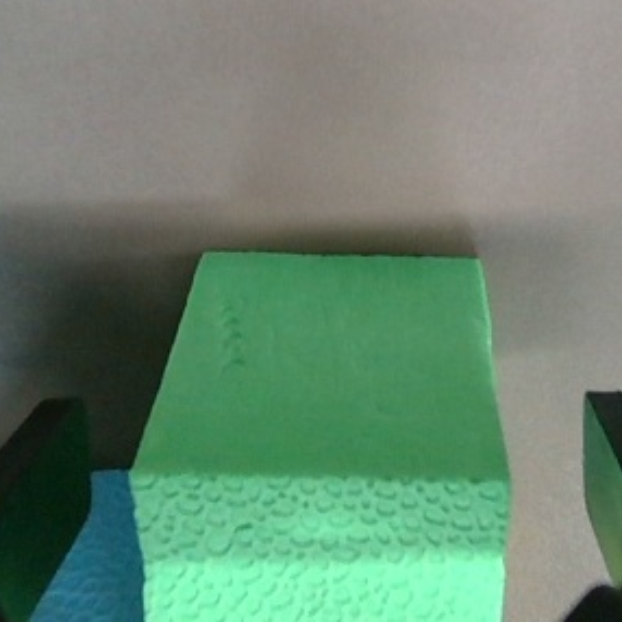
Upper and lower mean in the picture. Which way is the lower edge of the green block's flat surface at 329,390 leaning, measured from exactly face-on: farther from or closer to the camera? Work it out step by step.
Normal (right, down, forward): [-0.01, -0.82, -0.58]
Result: Closer
